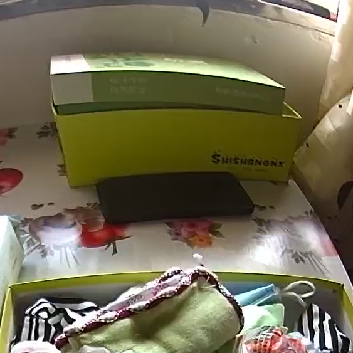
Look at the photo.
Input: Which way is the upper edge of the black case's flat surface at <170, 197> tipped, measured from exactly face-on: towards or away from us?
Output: away from us
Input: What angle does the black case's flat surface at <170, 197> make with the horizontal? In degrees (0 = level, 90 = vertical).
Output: 1 degree
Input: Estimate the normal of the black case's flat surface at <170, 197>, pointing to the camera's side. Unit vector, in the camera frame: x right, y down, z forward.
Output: (0.05, -0.84, -0.54)
